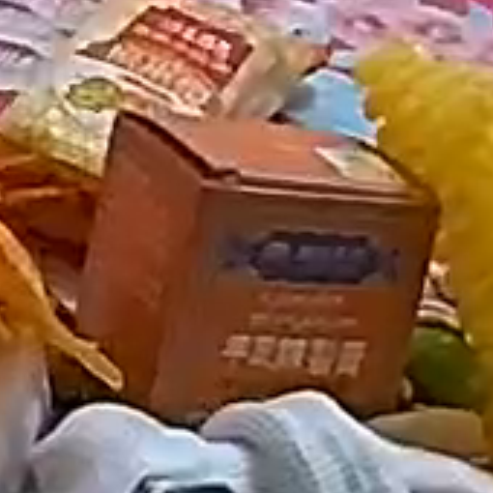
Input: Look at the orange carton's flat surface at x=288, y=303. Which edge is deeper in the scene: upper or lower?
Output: Lower
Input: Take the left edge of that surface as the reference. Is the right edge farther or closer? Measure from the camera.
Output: Farther
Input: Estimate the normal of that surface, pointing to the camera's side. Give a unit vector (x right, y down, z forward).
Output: (0.37, 0.29, -0.88)
